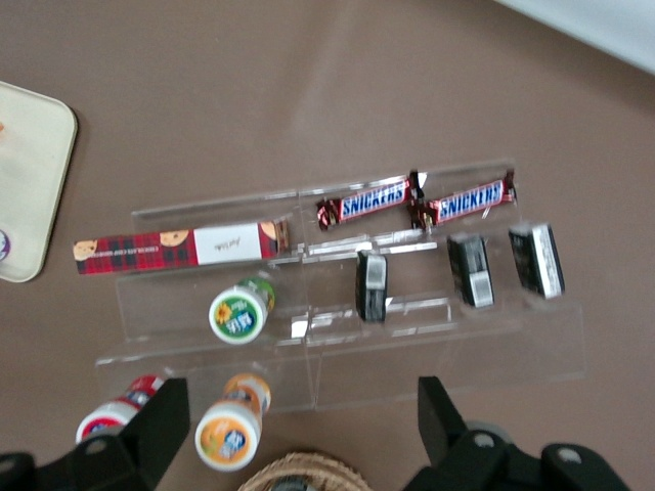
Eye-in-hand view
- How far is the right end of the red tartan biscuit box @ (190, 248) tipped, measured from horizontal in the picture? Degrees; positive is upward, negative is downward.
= 6
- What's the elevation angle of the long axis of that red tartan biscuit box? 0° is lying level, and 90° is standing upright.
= 0 deg.
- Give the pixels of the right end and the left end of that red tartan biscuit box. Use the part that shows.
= (288, 238) and (74, 260)
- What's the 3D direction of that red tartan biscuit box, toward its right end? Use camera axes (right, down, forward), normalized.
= [0.99, -0.10, -0.05]
